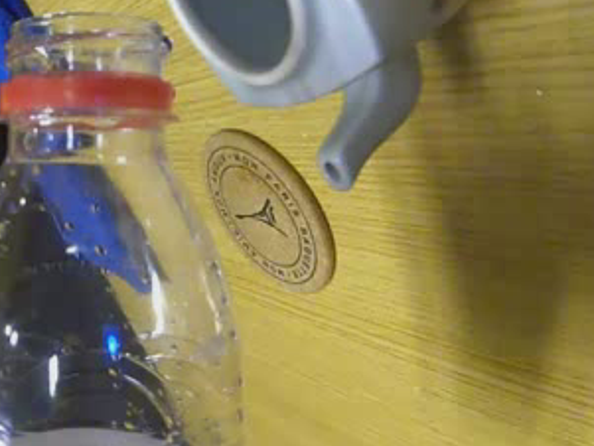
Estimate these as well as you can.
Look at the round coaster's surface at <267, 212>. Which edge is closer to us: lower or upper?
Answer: upper
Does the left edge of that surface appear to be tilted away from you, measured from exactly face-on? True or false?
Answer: true
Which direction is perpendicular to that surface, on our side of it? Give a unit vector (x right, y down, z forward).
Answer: [-0.71, 0.53, -0.46]
